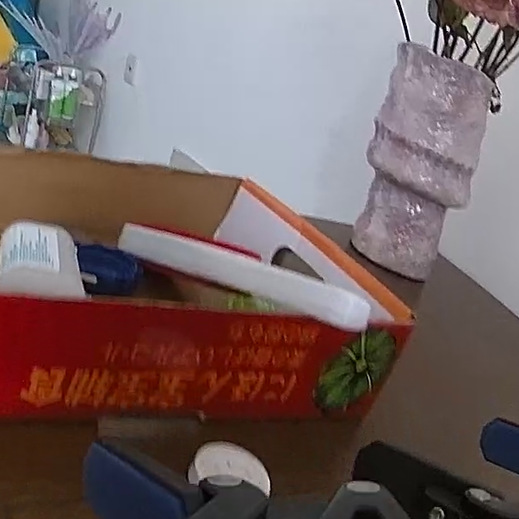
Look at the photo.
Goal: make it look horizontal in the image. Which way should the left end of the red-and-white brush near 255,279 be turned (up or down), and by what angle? Turn it down by 19°
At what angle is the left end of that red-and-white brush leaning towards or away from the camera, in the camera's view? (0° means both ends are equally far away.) Away by 49°
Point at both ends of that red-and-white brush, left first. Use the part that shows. 120,235 and 387,326
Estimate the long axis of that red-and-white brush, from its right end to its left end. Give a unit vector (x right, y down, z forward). [-0.67, -0.18, 0.72]
